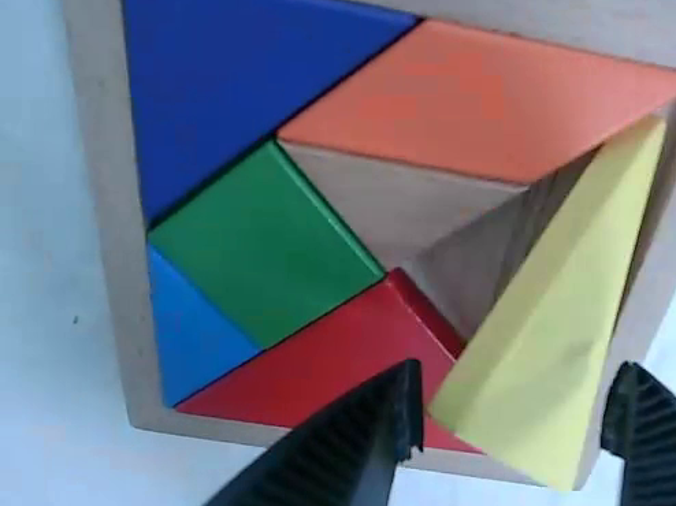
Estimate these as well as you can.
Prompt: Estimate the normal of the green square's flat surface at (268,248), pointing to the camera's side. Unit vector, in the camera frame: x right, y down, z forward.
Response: x=-0.19, y=0.52, z=-0.84

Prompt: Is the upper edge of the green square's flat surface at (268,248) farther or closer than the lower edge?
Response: Closer.

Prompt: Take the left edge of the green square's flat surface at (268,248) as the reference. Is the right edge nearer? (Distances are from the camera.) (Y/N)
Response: Y

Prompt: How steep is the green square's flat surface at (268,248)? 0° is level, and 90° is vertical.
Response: 1 degree.

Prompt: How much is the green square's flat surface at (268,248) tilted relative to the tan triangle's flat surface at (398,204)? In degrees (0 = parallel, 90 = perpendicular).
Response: 3 degrees.

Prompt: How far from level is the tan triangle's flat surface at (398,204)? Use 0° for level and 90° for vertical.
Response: 3 degrees.

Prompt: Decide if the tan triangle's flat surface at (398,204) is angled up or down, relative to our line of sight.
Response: Down.

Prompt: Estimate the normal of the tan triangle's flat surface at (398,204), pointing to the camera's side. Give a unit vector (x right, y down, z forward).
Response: x=-0.18, y=0.56, z=-0.81

